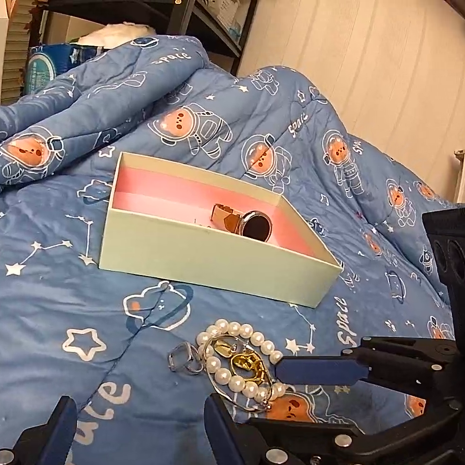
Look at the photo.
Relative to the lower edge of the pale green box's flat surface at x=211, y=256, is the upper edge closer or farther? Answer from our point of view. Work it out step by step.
Normal (right, down, forward): (0.25, 0.50, -0.83)
Result: Closer.

